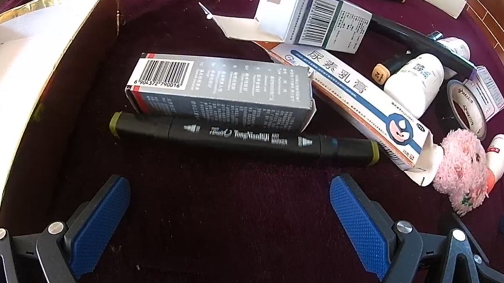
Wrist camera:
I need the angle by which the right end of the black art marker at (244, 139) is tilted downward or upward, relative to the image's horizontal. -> 7 degrees down
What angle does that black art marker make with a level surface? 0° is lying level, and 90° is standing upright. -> 0 degrees
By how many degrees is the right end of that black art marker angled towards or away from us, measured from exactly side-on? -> 0 degrees
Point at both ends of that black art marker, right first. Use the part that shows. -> (379, 153) and (109, 119)
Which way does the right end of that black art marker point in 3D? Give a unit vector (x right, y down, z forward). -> [0.99, 0.12, 0.03]
